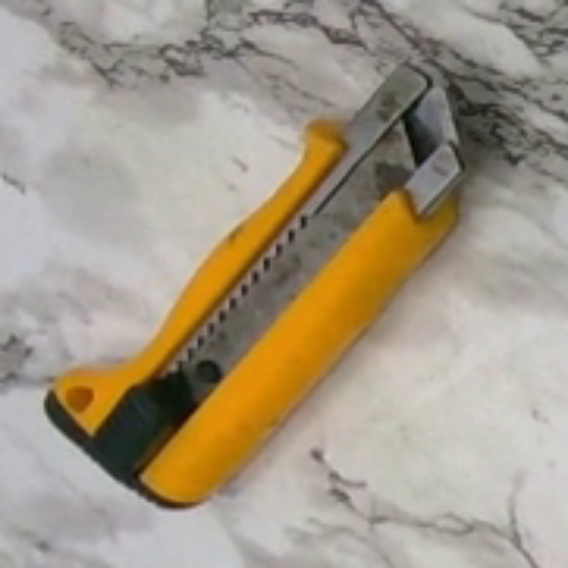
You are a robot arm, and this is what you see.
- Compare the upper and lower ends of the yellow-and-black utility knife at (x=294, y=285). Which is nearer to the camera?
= The upper end.
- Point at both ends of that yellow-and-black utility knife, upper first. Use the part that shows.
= (x=456, y=97) and (x=125, y=483)
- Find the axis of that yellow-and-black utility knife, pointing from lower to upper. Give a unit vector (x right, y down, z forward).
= (0.45, -0.58, -0.68)
